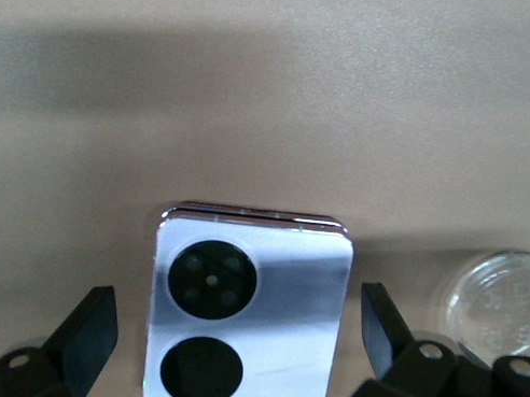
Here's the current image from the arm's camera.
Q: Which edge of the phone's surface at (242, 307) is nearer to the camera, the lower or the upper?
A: Upper.
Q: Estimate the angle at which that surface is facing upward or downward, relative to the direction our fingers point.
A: Down by 5 deg.
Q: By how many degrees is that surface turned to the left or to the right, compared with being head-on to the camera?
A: Right by 2 deg.
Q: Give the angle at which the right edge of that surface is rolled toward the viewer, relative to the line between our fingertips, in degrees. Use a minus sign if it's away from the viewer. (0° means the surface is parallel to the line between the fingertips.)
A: -4
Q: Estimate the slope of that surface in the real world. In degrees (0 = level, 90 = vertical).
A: 2 deg.
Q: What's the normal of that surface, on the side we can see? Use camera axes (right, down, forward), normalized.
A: (0.08, 0.33, -0.94)
